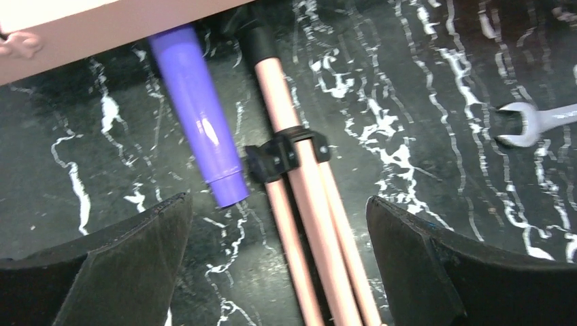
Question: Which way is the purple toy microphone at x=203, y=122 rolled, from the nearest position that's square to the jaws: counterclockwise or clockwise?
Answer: counterclockwise

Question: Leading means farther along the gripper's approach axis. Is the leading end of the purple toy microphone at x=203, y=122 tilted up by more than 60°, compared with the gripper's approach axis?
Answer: no

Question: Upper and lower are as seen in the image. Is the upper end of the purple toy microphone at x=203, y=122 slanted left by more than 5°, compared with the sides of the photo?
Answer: yes

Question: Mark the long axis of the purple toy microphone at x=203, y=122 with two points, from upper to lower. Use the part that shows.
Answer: x=167, y=29 and x=234, y=203

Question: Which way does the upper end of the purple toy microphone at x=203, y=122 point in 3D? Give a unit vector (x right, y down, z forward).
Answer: [-0.35, -0.94, -0.05]

